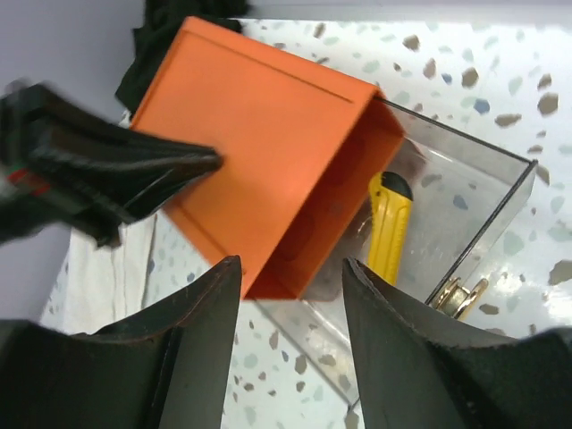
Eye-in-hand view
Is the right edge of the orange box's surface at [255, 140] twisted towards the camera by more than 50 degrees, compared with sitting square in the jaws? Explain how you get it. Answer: Normal (right, down, forward): (-0.56, -0.20, -0.81)
Line between the fingertips: (1.00, 0.00, -0.02)
Result: No.
